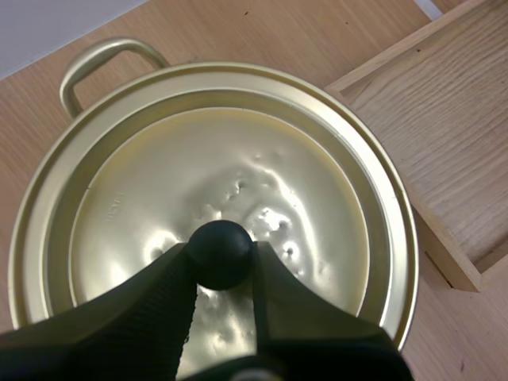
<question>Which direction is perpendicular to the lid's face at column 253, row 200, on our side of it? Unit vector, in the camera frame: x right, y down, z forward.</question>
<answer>[0.03, -0.11, -0.99]</answer>
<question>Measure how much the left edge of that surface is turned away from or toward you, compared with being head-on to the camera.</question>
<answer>2° toward</answer>
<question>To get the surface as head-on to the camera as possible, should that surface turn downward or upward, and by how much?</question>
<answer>turn it 5° down</answer>
